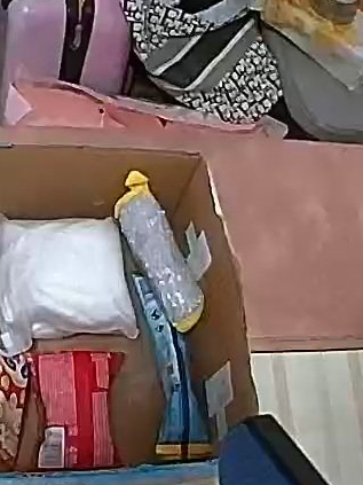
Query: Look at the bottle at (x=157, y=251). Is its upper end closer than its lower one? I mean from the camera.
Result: No
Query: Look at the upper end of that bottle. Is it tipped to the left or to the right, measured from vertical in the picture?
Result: To the left
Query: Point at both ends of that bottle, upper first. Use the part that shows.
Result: (x=120, y=176) and (x=193, y=327)
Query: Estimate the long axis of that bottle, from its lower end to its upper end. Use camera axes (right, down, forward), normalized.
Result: [-0.44, -0.84, 0.31]
